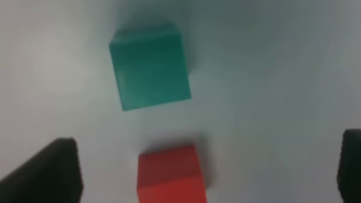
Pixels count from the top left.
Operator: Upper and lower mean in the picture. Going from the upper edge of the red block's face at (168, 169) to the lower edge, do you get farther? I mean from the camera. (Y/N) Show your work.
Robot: Normal (right, down, forward): (-0.12, -0.89, -0.44)
Result: N
